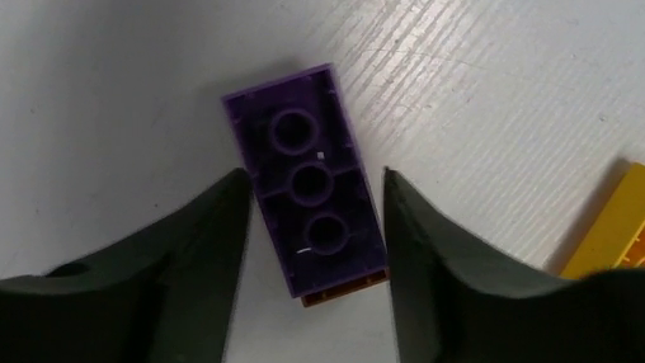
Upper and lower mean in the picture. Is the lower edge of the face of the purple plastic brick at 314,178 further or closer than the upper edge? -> further
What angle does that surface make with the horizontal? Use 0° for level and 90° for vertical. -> 4 degrees
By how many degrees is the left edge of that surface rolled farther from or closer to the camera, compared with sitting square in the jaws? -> closer by 7 degrees
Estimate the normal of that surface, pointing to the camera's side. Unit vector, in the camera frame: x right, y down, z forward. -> (0.09, 0.25, -0.96)
